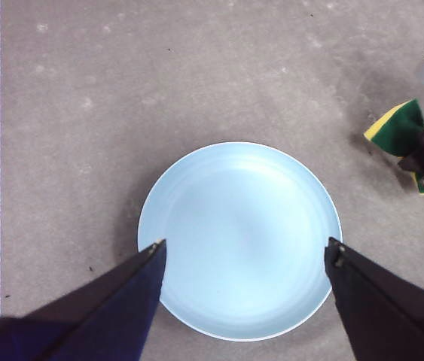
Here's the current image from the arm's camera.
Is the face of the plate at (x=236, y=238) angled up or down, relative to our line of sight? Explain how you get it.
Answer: Normal (right, down, forward): (0.02, -0.42, -0.91)
Result: Up.
